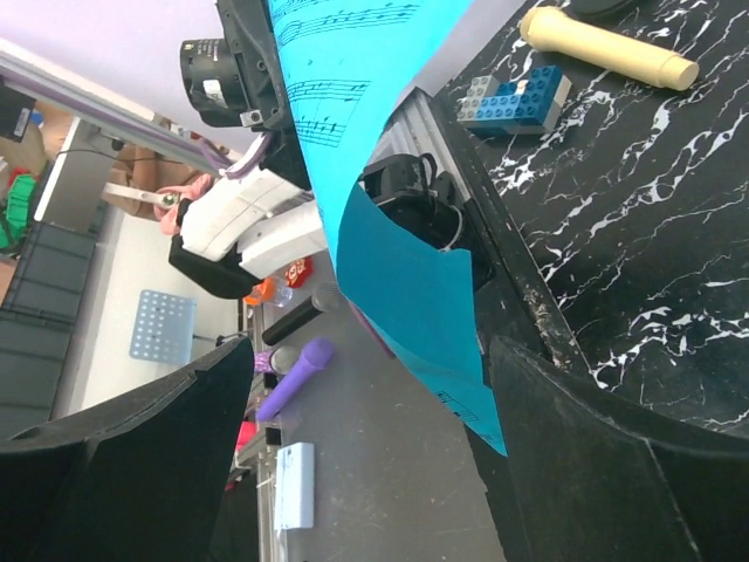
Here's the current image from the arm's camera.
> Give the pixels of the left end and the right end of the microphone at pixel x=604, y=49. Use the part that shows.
x=520, y=21 and x=694, y=81
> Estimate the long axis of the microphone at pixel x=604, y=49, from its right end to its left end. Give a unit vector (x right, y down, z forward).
[-0.42, -0.60, 0.68]
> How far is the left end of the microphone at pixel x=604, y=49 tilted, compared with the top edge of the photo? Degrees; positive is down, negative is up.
-19
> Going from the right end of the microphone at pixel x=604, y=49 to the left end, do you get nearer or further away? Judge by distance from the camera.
Further away.
